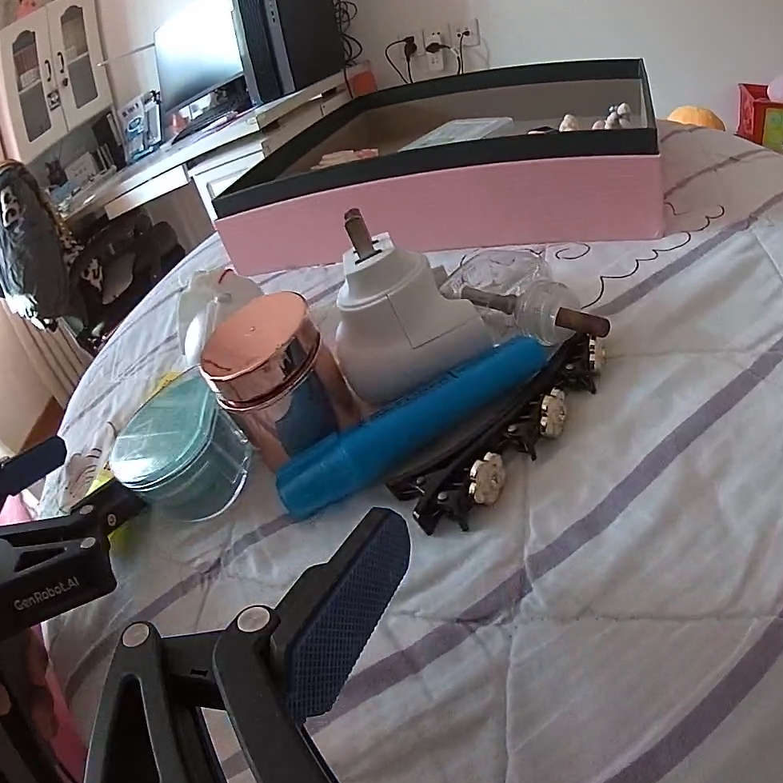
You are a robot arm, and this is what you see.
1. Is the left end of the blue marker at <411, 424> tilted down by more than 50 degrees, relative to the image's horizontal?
no
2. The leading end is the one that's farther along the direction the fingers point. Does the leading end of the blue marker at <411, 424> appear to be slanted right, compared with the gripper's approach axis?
yes
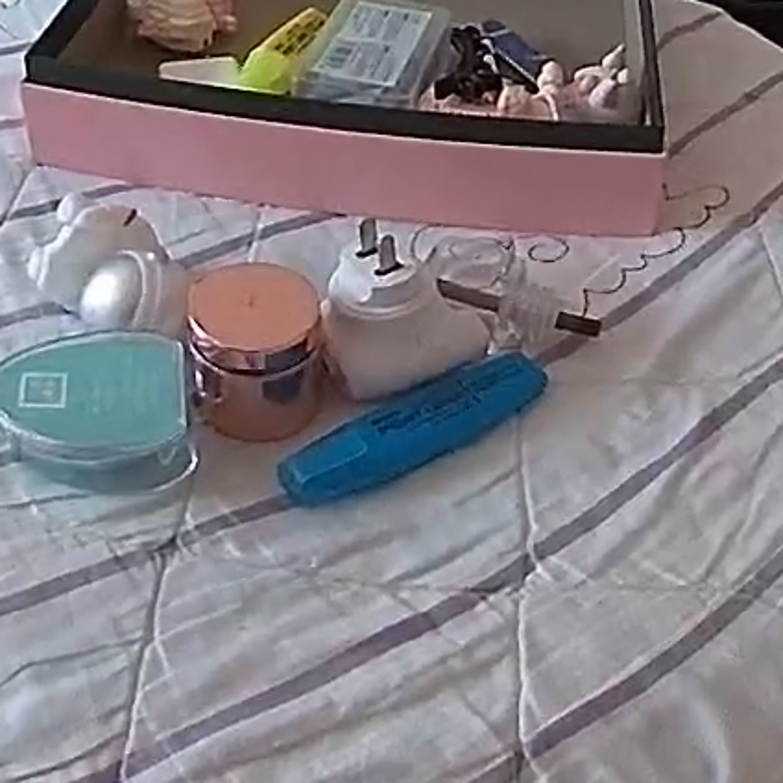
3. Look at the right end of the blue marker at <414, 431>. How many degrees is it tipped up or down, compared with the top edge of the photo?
27 degrees up
